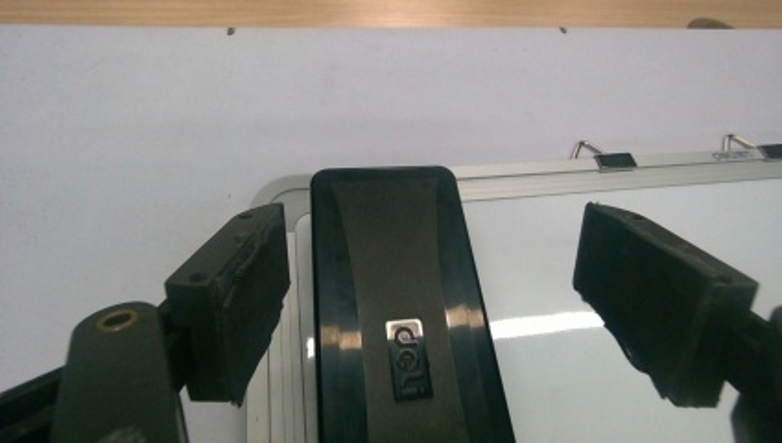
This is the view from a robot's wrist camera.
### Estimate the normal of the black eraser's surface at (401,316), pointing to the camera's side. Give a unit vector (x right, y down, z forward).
[0.10, -0.48, -0.87]

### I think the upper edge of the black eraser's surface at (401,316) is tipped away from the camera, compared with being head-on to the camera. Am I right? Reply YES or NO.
YES

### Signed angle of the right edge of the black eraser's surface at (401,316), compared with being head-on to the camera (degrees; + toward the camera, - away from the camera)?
-7

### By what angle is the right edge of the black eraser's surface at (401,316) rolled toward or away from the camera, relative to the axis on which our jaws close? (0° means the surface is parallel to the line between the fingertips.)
Away from the camera by 6°

